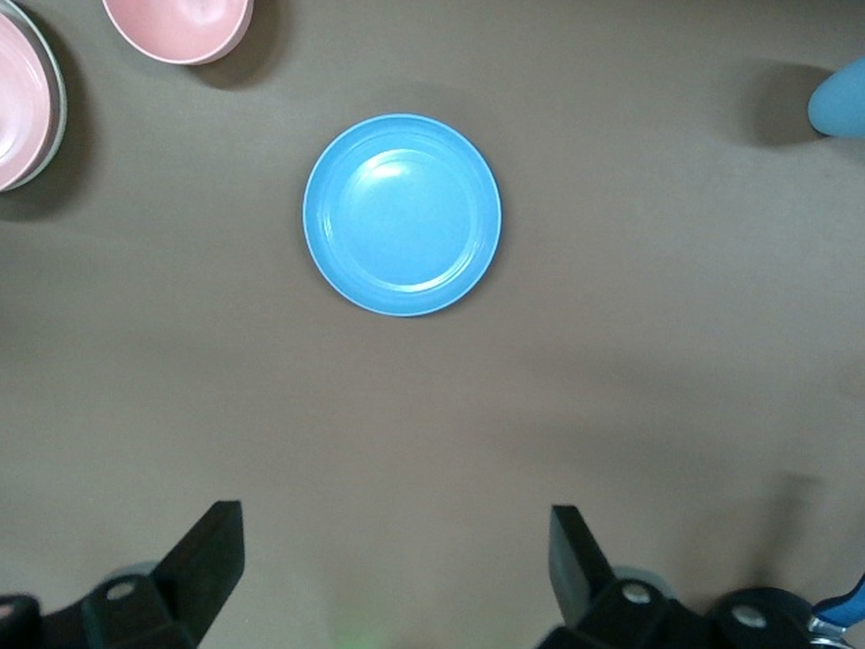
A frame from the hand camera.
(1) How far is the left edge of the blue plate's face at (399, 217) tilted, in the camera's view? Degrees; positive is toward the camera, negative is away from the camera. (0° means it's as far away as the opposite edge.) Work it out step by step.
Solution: Normal (right, down, forward): x=-0.05, y=0.22, z=-0.98
Result: -6
